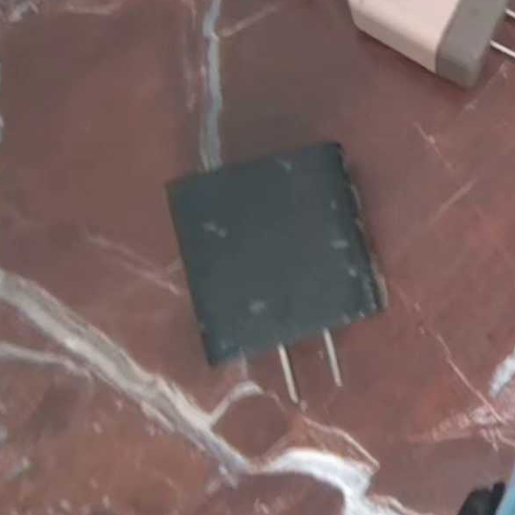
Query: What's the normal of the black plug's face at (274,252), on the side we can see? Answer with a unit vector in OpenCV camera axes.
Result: (-0.24, -0.05, -0.97)
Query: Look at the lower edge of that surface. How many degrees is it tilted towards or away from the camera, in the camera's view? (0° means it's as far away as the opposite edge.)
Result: Towards by 3 degrees
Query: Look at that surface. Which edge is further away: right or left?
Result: Left
